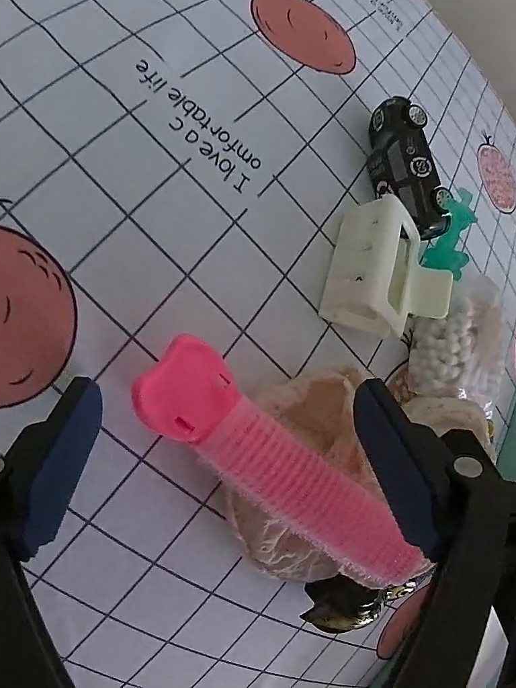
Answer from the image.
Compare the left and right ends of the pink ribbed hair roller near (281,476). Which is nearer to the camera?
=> The left end
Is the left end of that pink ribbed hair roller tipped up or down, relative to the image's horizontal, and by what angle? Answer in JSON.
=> {"direction": "up", "degrees": 40}
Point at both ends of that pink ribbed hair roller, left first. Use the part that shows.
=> (153,360) and (415,579)
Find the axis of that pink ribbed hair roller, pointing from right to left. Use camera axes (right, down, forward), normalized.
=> x=-0.72, y=-0.69, z=-0.11
